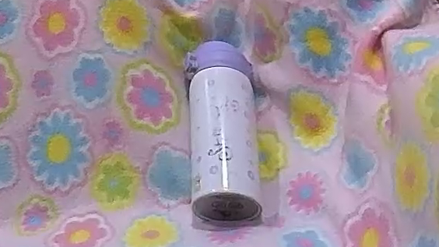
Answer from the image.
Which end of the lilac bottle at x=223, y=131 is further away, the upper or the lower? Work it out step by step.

Ends: upper x=215, y=40; lower x=227, y=223
Axis, lower to upper (right, down, forward): (-0.03, -0.81, 0.58)
Result: Upper

